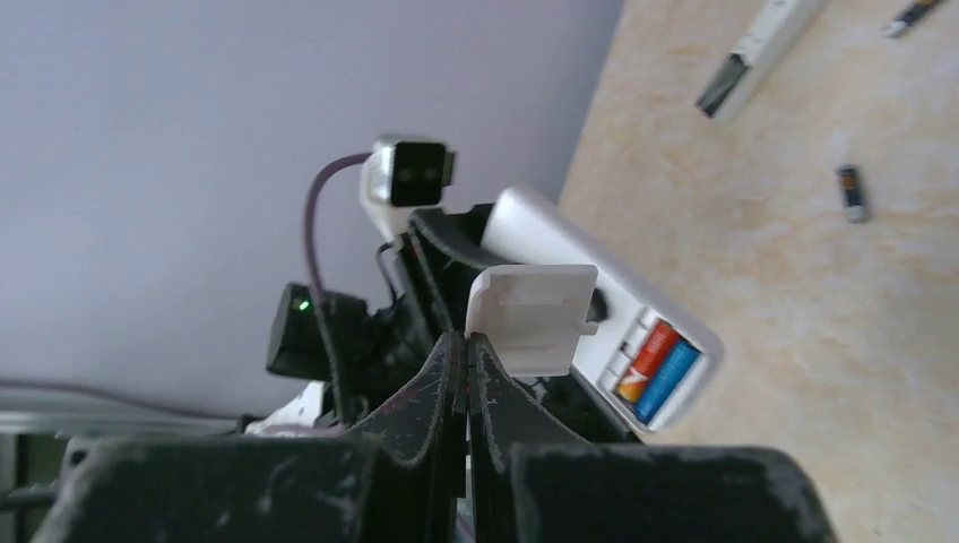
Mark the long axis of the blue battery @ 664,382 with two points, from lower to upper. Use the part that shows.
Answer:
638,419 and 691,344
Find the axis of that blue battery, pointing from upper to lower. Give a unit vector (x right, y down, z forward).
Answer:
[-0.29, 0.80, 0.52]
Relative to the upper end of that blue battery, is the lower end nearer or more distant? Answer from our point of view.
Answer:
more distant
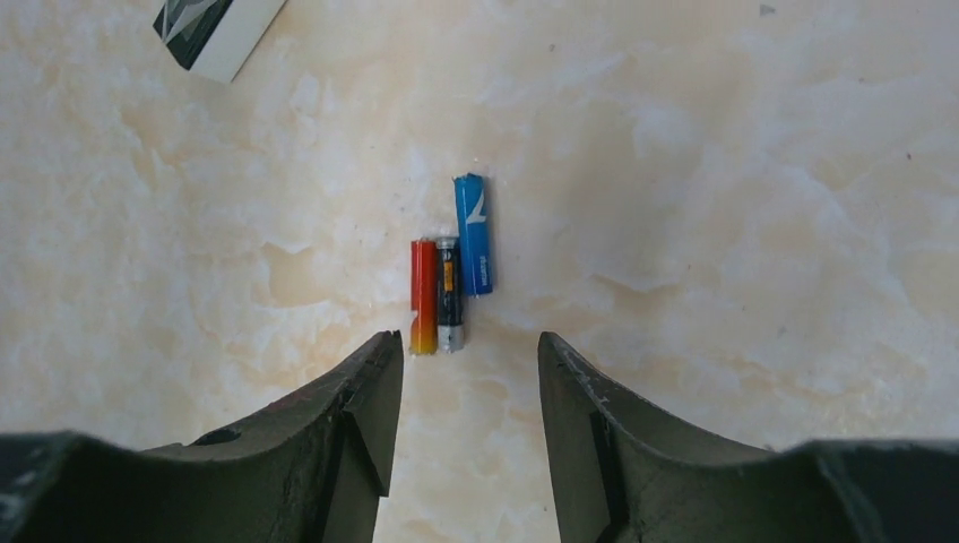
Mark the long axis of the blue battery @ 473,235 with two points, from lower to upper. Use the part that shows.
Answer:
480,296 and 467,173
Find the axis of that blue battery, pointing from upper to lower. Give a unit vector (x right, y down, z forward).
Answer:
[0.10, 0.99, 0.08]
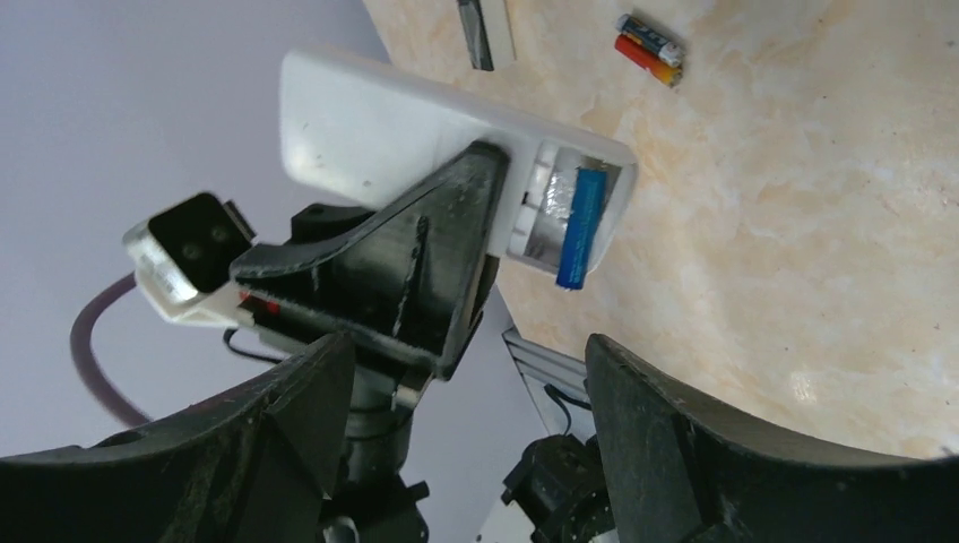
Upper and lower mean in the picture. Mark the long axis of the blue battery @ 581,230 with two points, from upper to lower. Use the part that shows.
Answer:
595,169 and 567,289
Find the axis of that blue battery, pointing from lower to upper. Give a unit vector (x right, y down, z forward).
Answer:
[0.18, -0.95, -0.24]
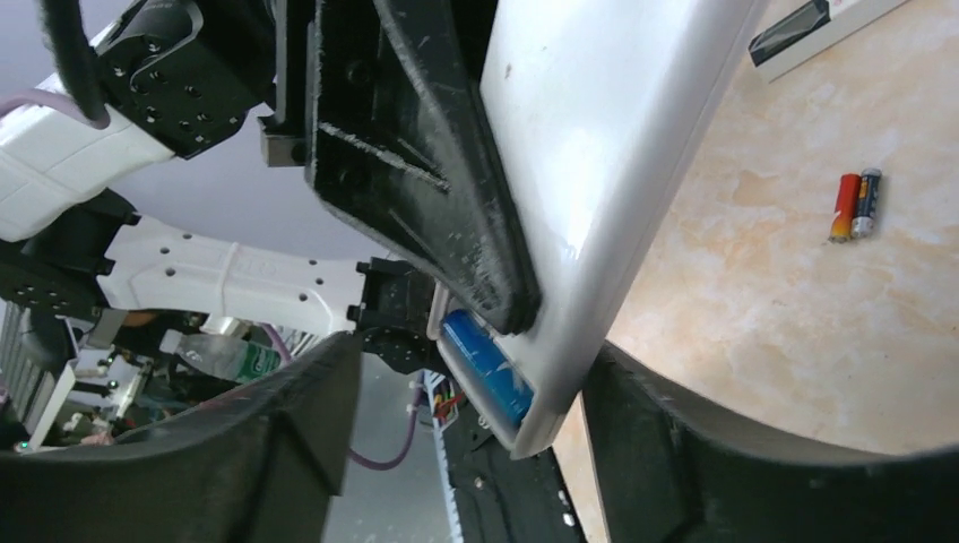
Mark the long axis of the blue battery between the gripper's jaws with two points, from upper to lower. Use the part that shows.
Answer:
450,313 and 530,415
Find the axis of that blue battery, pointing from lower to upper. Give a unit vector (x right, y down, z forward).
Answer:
[-0.56, -0.63, 0.54]
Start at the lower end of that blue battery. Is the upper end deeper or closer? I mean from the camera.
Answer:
deeper
